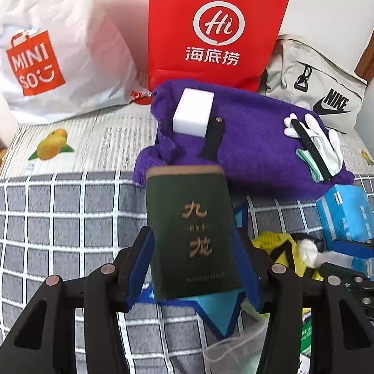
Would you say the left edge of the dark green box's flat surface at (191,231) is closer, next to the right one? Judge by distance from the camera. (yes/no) Yes
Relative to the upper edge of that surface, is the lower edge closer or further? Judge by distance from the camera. Closer
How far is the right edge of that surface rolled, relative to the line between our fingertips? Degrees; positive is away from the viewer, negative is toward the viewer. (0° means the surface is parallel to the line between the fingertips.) 8
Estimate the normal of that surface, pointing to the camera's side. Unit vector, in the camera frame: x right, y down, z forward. x=0.13, y=-0.49, z=-0.86
